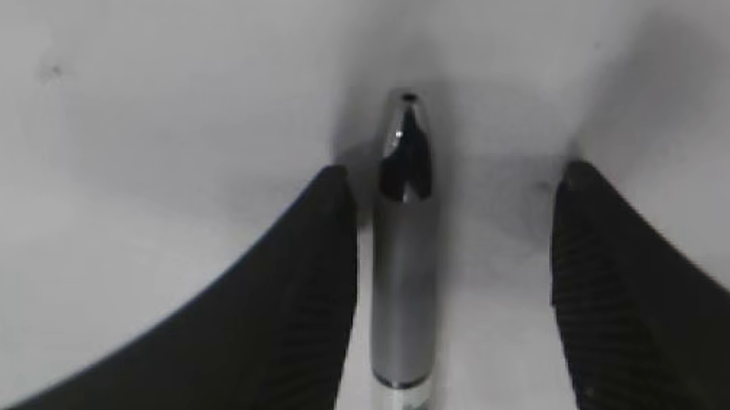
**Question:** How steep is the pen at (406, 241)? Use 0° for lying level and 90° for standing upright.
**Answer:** 6 degrees

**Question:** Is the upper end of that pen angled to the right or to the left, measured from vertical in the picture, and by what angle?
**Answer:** 2 degrees to the right

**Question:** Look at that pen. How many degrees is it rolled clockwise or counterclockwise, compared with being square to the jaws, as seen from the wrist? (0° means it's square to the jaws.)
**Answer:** 2 degrees clockwise

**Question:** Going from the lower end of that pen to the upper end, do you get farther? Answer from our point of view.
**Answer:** no

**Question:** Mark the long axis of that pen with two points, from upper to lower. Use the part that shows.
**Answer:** (410, 93) and (401, 409)

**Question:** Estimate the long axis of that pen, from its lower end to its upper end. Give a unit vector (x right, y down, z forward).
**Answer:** [-0.01, -0.85, -0.53]

